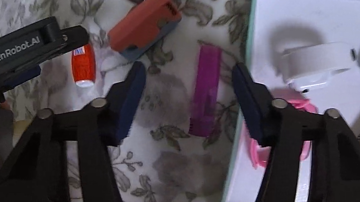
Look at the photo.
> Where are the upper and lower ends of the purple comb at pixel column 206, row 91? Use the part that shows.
column 210, row 45 and column 200, row 136
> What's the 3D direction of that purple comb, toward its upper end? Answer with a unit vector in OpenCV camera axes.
(0.13, -0.99, 0.01)
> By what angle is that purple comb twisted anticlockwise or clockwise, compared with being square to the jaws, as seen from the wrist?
Clockwise by 9°.
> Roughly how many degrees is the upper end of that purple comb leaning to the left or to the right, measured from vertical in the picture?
To the right by 6°.
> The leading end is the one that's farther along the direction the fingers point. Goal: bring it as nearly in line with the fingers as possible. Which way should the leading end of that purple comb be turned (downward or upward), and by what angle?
Turn it downward by 49°.
